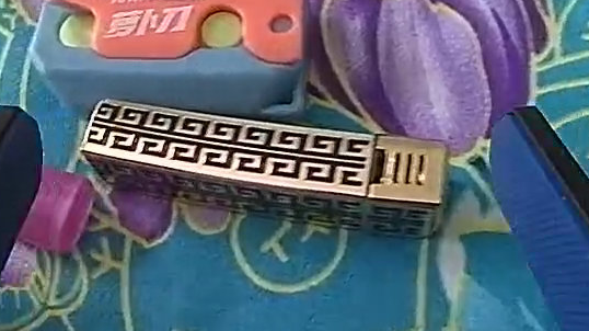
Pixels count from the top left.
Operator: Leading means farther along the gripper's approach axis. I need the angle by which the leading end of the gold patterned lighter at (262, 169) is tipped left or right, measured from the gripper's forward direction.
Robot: 74 degrees left
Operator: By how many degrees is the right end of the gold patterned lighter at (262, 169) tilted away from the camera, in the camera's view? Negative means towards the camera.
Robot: -14
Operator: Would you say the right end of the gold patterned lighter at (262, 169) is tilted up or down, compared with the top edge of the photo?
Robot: Down
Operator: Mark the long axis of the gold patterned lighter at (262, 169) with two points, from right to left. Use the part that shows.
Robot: (443, 193) and (83, 132)
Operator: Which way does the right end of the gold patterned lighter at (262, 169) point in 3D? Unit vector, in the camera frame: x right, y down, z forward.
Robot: [0.97, 0.16, -0.18]
